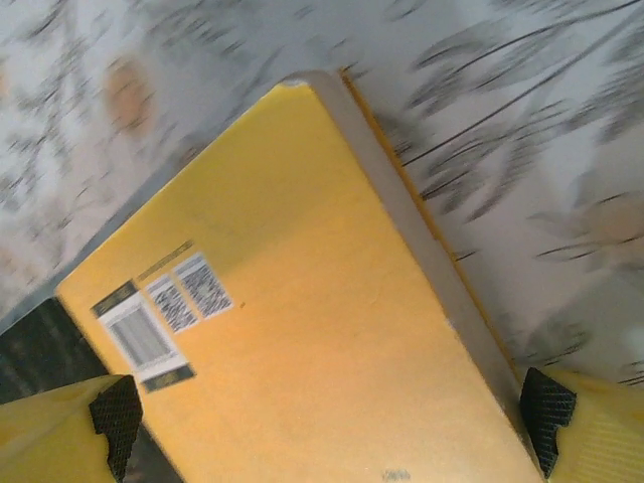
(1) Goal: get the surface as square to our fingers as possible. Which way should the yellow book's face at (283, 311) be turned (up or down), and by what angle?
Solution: turn it 2° down
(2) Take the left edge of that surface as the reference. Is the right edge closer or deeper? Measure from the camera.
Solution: closer
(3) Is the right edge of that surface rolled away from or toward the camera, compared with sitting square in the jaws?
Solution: toward
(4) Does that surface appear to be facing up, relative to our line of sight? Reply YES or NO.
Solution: NO
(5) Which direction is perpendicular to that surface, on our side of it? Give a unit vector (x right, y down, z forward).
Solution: (-0.43, 0.37, -0.83)
